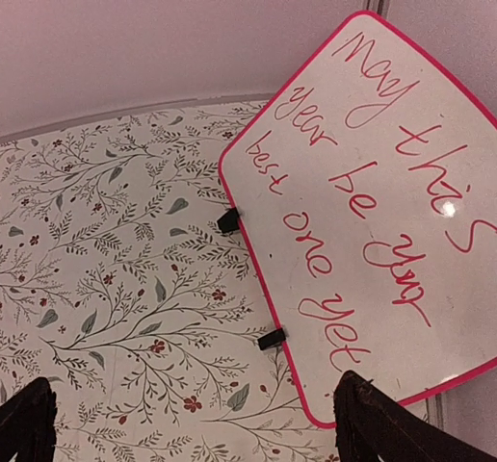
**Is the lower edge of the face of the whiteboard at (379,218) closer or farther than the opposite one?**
Closer

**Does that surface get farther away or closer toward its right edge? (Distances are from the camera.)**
Closer

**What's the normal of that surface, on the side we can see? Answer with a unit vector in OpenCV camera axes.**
[-0.69, -0.12, -0.72]

